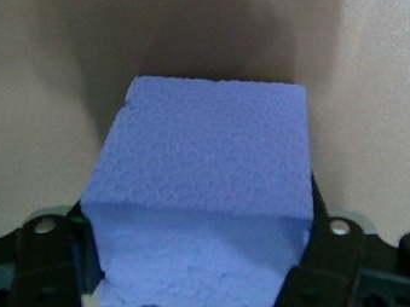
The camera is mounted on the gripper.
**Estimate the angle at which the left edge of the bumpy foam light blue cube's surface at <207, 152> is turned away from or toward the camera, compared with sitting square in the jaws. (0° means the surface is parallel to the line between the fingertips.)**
4 deg toward

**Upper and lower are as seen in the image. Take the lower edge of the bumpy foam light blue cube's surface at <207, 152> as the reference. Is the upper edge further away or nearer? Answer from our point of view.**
Further away

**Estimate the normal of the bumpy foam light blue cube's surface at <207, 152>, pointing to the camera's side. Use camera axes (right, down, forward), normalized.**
x=0.00, y=-0.70, z=-0.72

